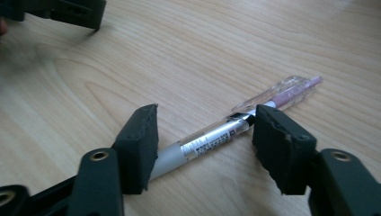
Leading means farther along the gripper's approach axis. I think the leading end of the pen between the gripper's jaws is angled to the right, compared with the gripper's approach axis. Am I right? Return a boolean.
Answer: true
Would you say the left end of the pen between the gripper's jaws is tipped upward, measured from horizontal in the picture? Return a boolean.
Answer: false
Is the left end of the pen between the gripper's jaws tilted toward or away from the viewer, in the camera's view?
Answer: toward
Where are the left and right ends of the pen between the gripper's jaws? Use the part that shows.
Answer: (147, 173) and (317, 73)
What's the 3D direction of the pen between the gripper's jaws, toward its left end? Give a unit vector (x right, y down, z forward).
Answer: (-0.86, 0.45, -0.25)
